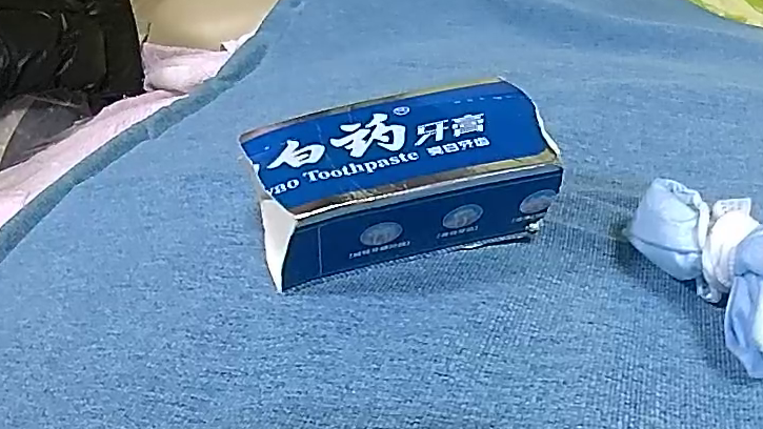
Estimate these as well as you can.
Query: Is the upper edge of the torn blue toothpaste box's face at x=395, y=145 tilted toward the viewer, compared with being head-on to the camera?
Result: nope
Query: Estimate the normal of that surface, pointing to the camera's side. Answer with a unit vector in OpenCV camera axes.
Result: x=-0.08, y=-0.74, z=-0.66
